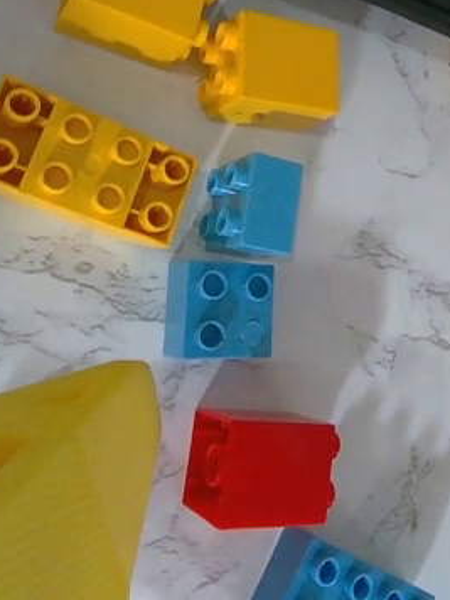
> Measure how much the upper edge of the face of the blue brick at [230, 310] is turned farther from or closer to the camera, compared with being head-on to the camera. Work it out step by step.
Normal (right, down, forward): [0.39, 0.01, -0.92]
Result: 1 deg closer
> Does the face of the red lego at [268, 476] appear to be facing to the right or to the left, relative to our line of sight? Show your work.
Normal (right, down, forward): [0.37, 0.00, -0.93]
Result: Right
